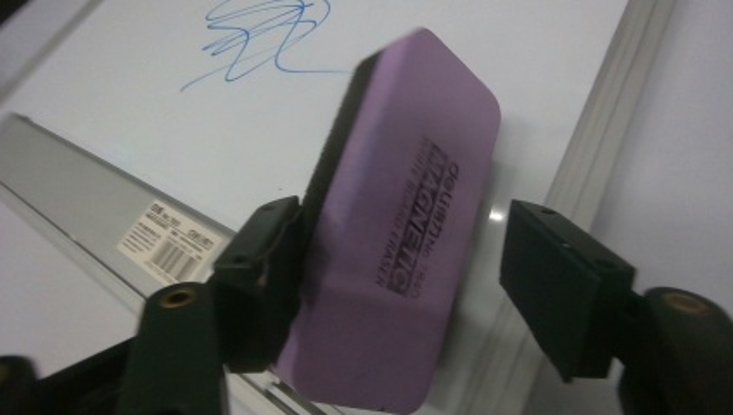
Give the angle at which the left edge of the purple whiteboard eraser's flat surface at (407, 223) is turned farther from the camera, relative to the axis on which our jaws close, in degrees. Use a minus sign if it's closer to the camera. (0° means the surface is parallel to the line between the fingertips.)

-35

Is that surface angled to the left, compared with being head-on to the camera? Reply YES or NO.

NO

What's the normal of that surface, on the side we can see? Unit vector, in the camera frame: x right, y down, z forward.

[0.57, -0.01, -0.82]

